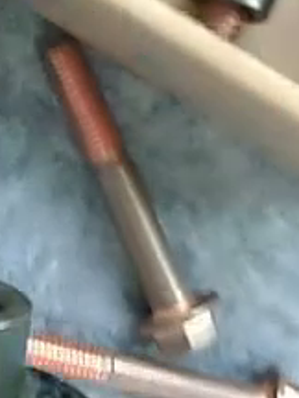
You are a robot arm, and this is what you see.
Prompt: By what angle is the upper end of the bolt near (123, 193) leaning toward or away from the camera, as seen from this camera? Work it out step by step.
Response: Ends: upper (55, 37); lower (193, 351)
Axis, lower to upper (right, down, forward): x=-0.40, y=-0.92, z=-0.05
Result: toward the camera by 2°

